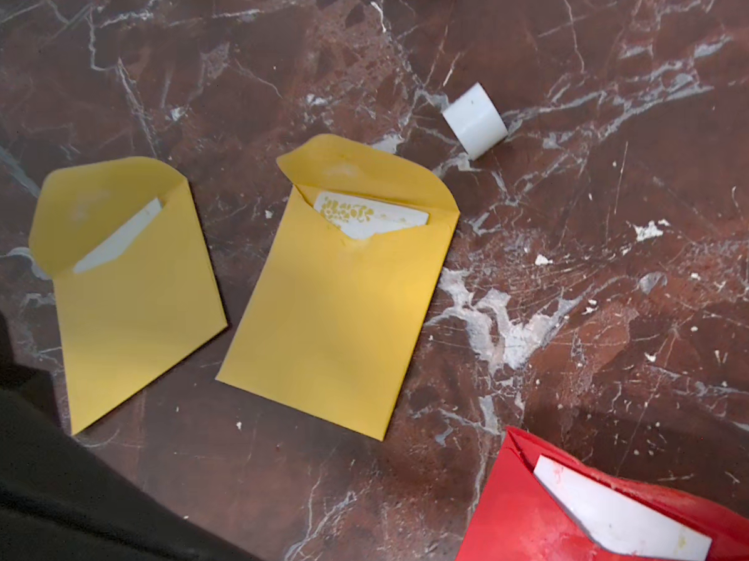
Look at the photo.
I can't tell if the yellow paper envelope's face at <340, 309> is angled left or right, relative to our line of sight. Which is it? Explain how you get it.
Normal (right, down, forward): (-0.61, -0.36, -0.71)
Result: left
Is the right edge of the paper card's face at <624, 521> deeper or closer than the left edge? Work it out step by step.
Normal (right, down, forward): (-0.62, -0.33, -0.71)
Result: closer
